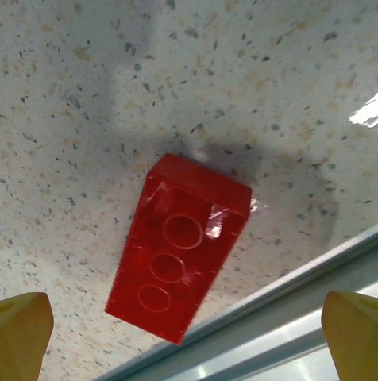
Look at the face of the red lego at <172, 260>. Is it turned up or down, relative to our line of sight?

Down

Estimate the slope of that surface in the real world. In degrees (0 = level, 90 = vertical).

0°

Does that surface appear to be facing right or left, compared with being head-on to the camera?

Left

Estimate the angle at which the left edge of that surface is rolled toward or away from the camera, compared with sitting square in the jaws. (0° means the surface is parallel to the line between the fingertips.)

Away by 14°

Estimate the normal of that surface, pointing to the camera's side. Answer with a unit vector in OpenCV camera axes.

x=-0.23, y=0.41, z=-0.88

